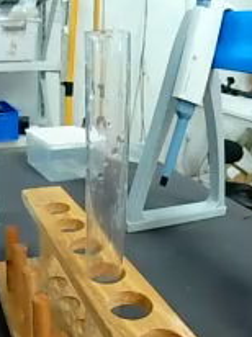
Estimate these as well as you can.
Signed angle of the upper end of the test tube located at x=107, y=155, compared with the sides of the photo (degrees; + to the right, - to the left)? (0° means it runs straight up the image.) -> 0
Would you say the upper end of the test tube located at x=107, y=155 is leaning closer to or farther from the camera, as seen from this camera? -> closer
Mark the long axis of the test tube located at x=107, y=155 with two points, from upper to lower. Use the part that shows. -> x=105, y=30 and x=105, y=282
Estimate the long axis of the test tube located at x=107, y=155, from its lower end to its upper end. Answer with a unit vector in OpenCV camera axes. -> [0.03, -0.95, -0.32]
